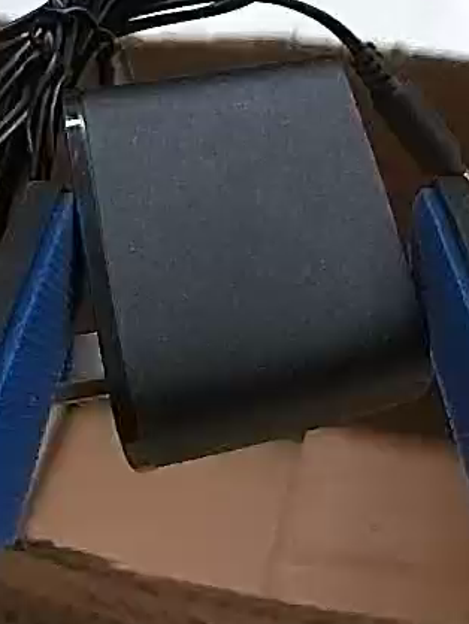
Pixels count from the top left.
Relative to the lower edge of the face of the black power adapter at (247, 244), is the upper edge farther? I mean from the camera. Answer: Yes.
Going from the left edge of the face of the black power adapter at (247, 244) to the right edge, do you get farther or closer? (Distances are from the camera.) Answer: Farther.
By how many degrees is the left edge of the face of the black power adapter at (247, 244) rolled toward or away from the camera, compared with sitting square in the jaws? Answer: 8° toward.
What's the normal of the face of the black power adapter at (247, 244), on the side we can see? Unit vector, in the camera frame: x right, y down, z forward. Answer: (0.13, -0.23, -0.96)
